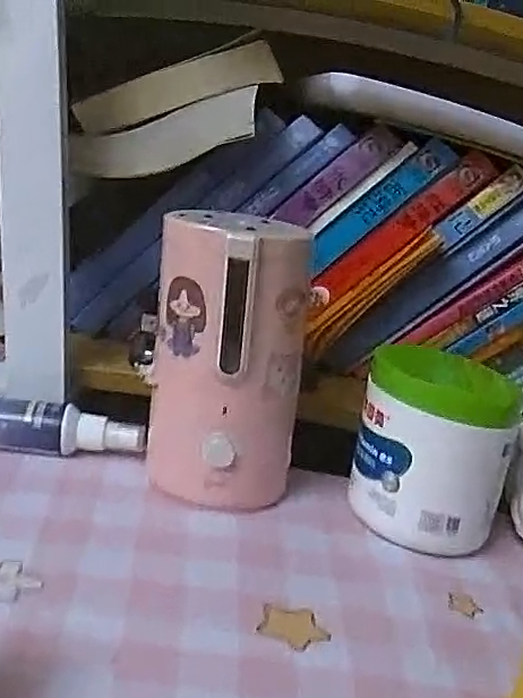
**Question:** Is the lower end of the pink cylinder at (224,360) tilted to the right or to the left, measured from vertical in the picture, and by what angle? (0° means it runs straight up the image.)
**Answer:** 6° left

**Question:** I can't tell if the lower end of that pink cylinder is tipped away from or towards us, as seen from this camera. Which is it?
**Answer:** away

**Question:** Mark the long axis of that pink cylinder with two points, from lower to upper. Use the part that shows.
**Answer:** (206,507) and (238,215)

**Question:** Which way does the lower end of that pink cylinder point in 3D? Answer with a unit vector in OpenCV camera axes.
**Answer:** x=-0.14, y=0.95, z=0.27

